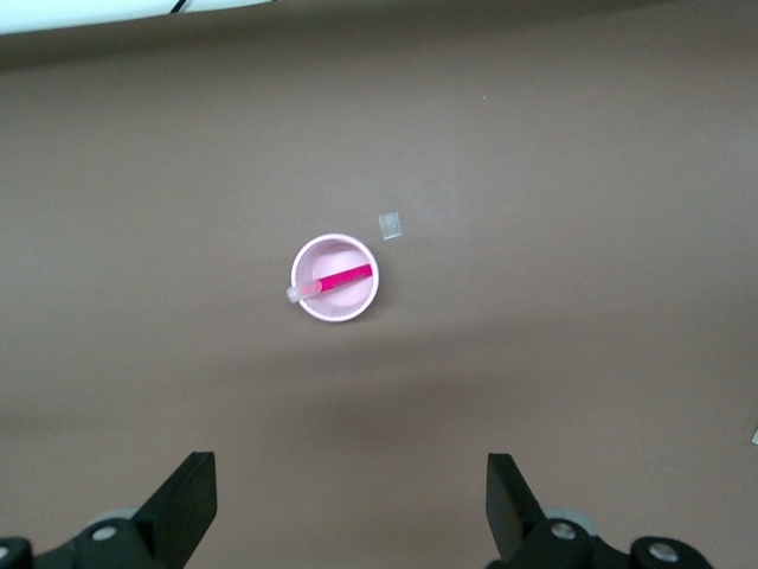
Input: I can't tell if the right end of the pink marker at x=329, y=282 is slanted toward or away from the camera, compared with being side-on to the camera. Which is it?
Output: away from the camera
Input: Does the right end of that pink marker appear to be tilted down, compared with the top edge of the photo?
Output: no
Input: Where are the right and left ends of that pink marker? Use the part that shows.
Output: x=371, y=268 and x=287, y=296
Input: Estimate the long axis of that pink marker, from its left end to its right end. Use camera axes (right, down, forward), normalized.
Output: x=0.61, y=-0.23, z=0.76
